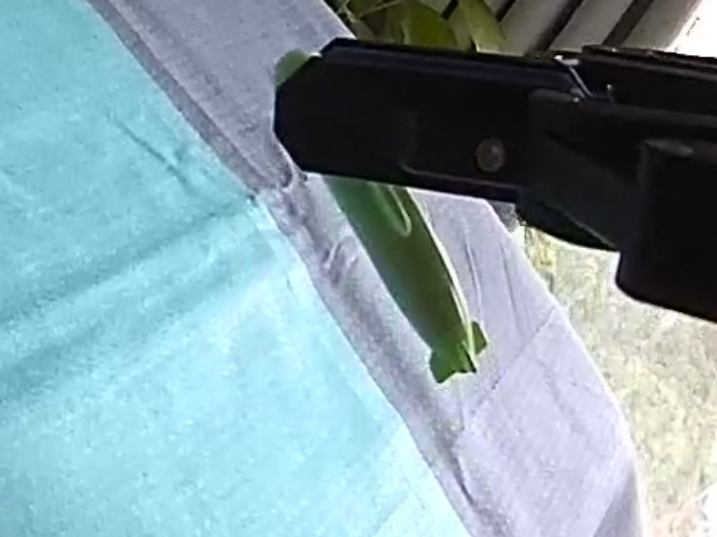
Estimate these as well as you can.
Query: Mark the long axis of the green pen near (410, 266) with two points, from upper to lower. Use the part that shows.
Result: (343, 161) and (471, 373)
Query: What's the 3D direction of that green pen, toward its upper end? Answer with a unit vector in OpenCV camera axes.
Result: x=-0.53, y=-0.74, z=-0.42
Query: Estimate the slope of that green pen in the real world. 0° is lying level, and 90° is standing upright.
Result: 18 degrees
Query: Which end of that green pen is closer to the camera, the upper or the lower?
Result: upper
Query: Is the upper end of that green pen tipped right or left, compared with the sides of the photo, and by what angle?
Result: left by 31 degrees
